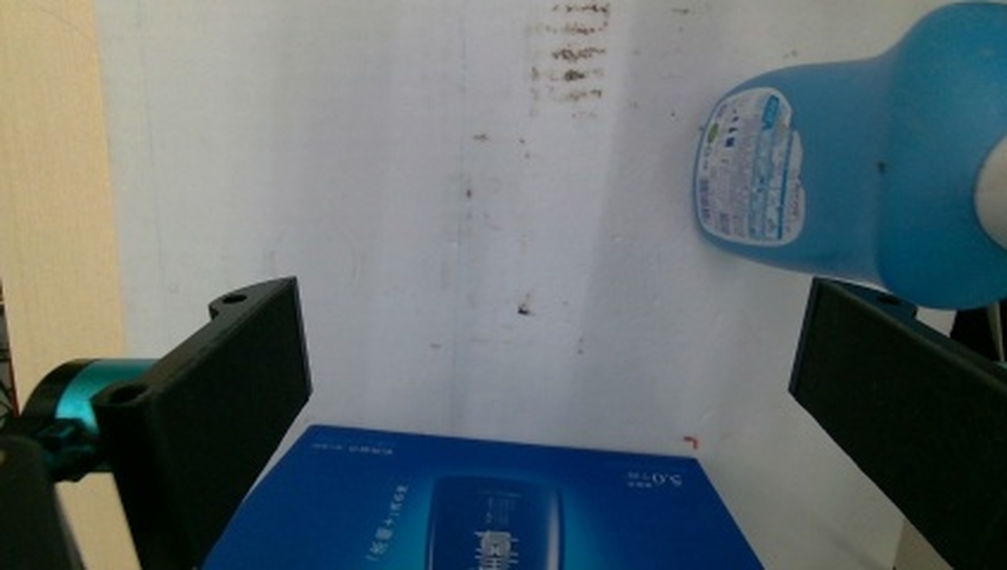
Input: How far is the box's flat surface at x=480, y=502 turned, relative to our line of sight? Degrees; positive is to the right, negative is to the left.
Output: 7
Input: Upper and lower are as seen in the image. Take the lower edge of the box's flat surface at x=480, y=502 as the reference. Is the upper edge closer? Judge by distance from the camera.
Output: no
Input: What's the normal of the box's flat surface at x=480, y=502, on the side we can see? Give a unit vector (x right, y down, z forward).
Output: (0.08, -0.98, -0.18)
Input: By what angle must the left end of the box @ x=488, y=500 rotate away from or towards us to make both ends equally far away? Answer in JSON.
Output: {"turn": "away", "degrees": 5}
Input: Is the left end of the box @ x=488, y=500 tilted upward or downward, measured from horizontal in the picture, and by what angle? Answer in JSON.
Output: {"direction": "up", "degrees": 2}
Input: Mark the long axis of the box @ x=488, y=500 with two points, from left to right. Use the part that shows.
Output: x=222, y=488 and x=752, y=509
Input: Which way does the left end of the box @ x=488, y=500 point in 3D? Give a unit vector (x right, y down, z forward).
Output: (-0.99, -0.07, -0.08)
